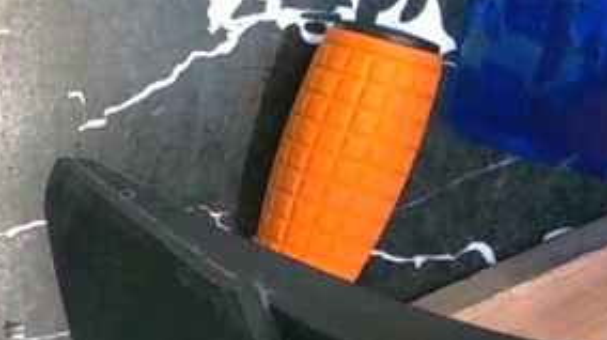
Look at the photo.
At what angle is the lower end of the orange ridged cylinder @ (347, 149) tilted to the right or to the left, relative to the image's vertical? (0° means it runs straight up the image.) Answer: To the left by 19 deg
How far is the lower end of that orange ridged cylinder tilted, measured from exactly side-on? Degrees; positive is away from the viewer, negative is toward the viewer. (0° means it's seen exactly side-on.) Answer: 5
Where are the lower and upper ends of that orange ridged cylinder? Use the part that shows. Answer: (308, 265) and (387, 30)
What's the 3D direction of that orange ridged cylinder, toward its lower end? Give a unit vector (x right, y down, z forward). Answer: (-0.30, 0.95, 0.12)
